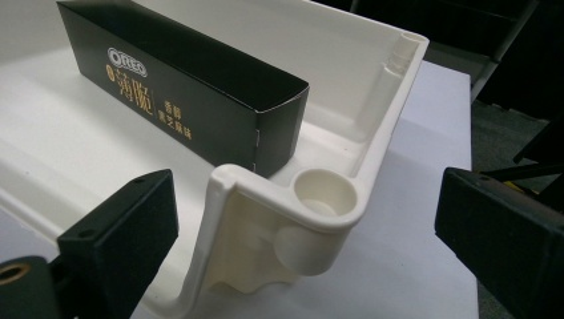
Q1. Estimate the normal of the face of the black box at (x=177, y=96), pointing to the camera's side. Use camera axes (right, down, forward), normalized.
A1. (-0.58, 0.47, -0.67)

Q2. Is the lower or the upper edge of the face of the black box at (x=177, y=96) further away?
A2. the lower edge

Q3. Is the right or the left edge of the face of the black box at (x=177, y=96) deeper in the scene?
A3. the left edge

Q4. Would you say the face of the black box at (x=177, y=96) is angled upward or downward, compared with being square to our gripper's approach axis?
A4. down

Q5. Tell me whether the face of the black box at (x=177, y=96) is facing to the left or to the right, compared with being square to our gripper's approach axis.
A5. left

